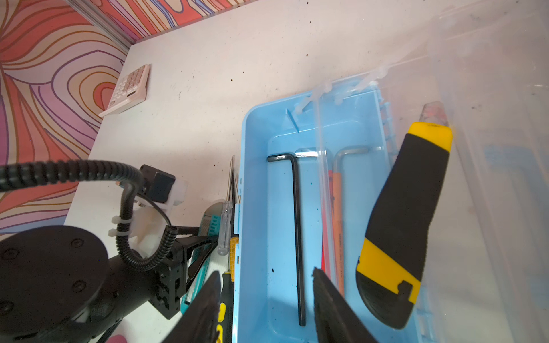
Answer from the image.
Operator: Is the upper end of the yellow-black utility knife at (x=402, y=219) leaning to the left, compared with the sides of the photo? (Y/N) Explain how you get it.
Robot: Ends: upper (x=430, y=122); lower (x=374, y=317)
Result: N
